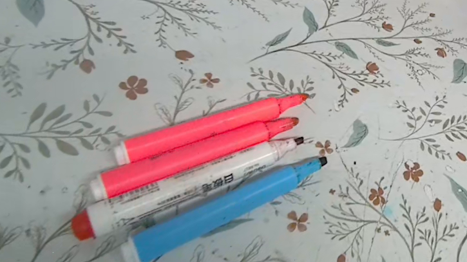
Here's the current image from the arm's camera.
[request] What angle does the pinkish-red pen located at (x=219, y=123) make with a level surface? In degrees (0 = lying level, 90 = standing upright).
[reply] 0°.
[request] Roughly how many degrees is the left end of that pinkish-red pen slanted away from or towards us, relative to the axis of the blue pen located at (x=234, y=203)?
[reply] Away from us by 2°.
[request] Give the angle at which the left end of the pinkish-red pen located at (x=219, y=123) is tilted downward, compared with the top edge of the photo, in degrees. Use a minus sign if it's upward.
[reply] 17
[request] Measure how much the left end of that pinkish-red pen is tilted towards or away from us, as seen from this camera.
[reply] Towards us by 13°.
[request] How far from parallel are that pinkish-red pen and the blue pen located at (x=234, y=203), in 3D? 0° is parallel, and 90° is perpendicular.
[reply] 4°.
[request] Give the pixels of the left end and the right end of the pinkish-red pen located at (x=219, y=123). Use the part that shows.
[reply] (x=115, y=154) and (x=307, y=97)
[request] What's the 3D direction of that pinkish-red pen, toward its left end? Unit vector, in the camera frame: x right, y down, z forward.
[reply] x=-0.93, y=0.28, z=-0.24
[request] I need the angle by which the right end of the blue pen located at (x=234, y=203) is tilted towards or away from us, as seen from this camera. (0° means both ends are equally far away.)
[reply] Away from us by 13°.
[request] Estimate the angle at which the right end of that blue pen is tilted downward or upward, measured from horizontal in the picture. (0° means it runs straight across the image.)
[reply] Upward by 27°.
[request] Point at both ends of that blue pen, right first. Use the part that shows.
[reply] (x=326, y=158) and (x=124, y=259)
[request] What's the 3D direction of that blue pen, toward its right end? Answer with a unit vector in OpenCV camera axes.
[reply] x=0.90, y=-0.35, z=0.27
